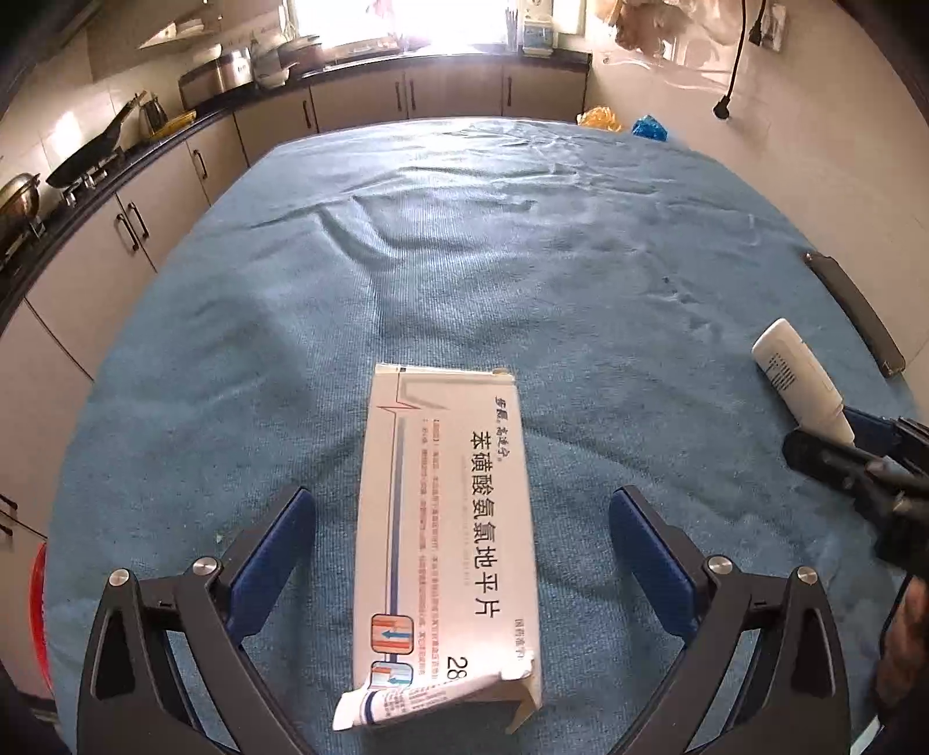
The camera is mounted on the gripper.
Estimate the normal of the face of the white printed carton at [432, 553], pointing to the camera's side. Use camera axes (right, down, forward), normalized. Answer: (0.04, -0.62, -0.78)
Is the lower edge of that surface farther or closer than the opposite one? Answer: Closer
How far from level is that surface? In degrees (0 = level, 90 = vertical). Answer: 3 degrees
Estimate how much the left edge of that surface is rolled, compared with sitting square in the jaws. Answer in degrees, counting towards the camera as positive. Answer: 1
